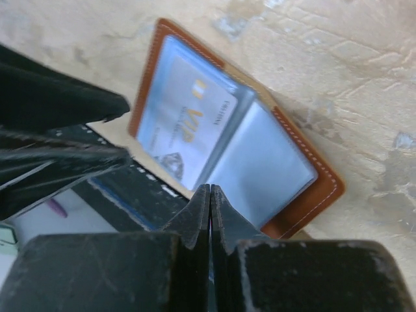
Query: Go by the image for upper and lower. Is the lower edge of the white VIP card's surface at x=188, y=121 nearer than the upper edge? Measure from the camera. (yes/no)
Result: no
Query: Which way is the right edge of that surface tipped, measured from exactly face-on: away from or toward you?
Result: toward me
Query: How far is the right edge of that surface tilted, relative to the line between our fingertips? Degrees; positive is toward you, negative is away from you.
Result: 32
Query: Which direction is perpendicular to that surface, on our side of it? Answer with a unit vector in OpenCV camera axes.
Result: x=-0.54, y=0.36, z=-0.76
